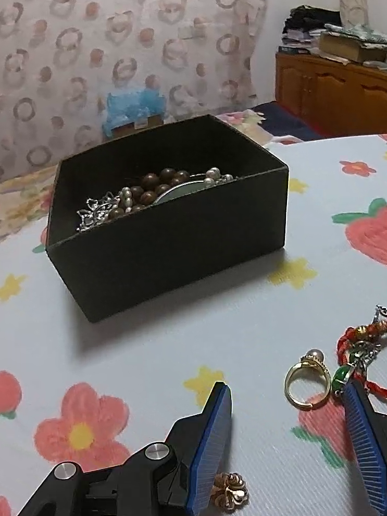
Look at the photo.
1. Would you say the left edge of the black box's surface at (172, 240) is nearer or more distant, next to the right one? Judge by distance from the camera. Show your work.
Normal (right, down, forward): x=0.33, y=0.59, z=-0.74
Result: nearer
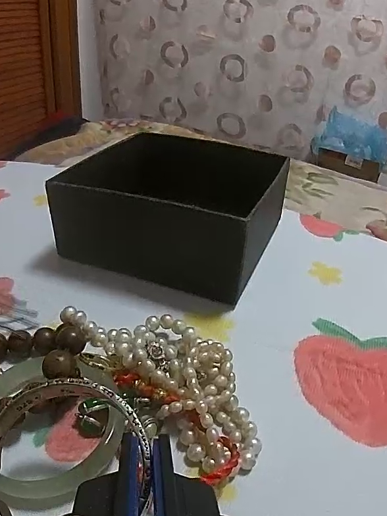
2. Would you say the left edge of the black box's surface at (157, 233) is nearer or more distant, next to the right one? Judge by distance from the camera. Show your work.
Normal (right, down, forward): x=-0.37, y=0.49, z=-0.79
Result: more distant
